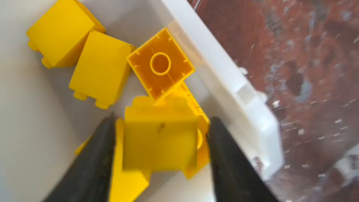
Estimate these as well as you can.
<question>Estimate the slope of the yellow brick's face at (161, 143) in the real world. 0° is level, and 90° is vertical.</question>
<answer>12°</answer>
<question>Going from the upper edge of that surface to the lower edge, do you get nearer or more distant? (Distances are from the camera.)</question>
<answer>More distant</answer>
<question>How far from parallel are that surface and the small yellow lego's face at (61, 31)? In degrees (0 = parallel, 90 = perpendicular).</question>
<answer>10°</answer>
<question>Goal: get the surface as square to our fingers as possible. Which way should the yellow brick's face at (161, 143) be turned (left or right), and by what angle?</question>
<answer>Turn it left by 3°</answer>
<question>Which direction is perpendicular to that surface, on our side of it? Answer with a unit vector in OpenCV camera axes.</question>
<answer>(0.13, 0.34, -0.93)</answer>
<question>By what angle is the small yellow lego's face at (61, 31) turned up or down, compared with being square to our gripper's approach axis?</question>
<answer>Up by 38°</answer>
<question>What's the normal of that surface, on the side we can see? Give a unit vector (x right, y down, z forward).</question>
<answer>(0.07, 0.19, -0.98)</answer>
